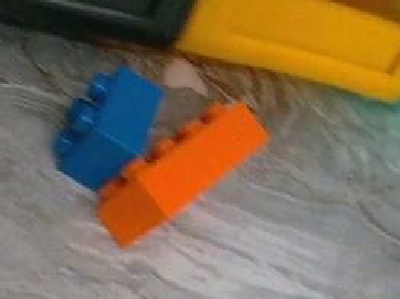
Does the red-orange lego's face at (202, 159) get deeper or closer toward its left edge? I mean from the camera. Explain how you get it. Normal (right, down, forward): (0.59, -0.42, -0.68)
Result: Closer
